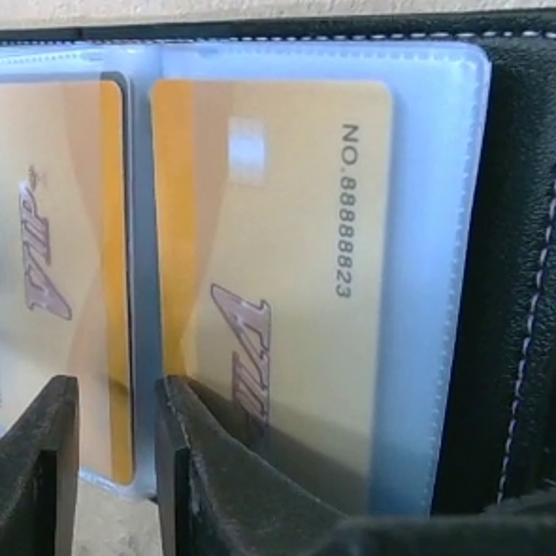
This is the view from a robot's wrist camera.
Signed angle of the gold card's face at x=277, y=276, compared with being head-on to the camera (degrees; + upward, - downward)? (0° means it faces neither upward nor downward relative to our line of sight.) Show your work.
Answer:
Normal (right, down, forward): (-0.68, 0.19, -0.71)
Result: -15
